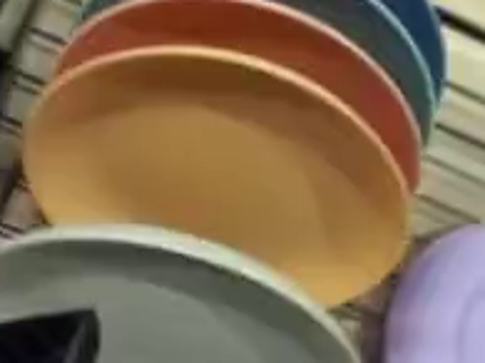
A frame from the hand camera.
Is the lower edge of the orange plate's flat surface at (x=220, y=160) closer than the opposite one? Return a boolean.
false

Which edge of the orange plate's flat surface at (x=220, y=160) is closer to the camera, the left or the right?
right

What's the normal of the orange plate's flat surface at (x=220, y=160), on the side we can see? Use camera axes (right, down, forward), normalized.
x=-0.17, y=0.70, z=-0.69

